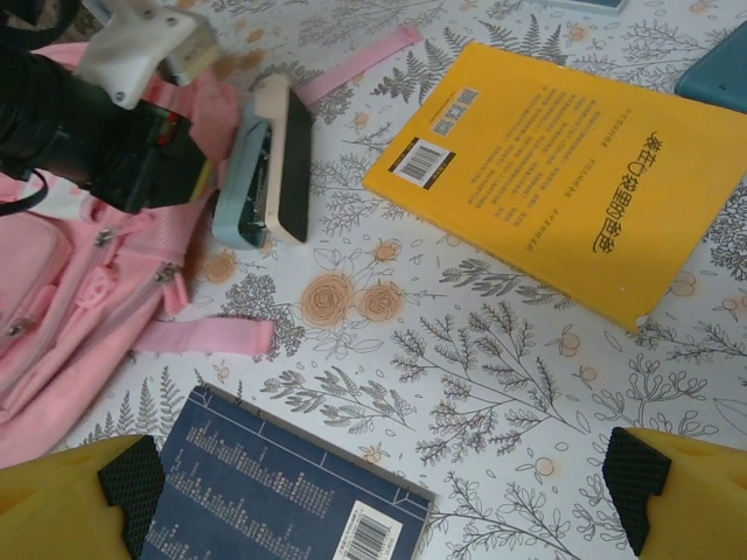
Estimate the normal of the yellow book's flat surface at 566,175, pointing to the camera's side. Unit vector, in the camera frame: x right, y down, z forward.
x=-0.35, y=-0.38, z=-0.86
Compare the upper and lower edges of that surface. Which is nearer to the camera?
lower
